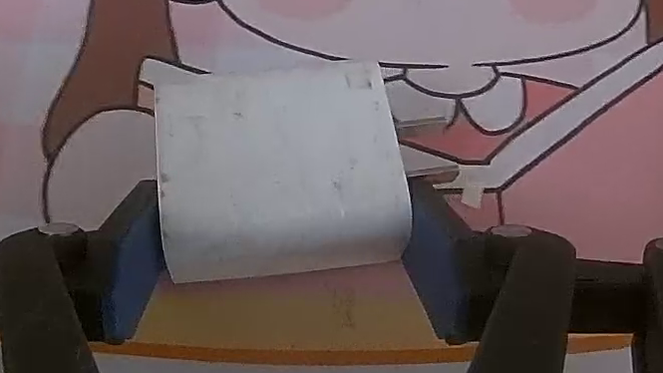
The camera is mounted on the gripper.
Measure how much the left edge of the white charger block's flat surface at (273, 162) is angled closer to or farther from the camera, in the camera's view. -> 0 deg
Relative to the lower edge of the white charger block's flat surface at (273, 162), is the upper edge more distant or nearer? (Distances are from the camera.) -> More distant
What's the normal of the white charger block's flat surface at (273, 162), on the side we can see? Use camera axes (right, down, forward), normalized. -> [0.07, -0.41, -0.91]
